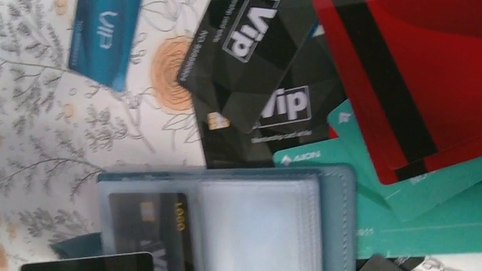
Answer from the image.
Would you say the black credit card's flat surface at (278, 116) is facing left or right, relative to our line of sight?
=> Left.
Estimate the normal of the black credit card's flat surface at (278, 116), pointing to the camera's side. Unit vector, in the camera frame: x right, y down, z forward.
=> (-0.47, 0.02, -0.88)
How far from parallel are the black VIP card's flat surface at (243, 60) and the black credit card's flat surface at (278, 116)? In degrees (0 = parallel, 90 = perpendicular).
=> 1°.
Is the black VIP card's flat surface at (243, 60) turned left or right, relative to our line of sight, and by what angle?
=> 28° left.
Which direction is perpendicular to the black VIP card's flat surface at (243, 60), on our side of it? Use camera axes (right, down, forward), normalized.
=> (-0.47, 0.00, -0.88)
